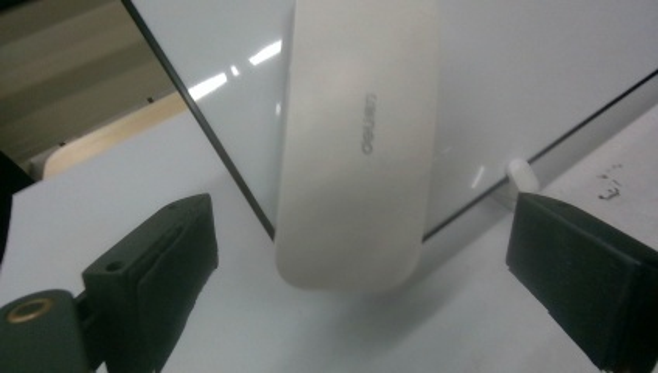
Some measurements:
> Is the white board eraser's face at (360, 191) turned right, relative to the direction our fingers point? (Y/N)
Y
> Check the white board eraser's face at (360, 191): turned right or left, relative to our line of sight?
right
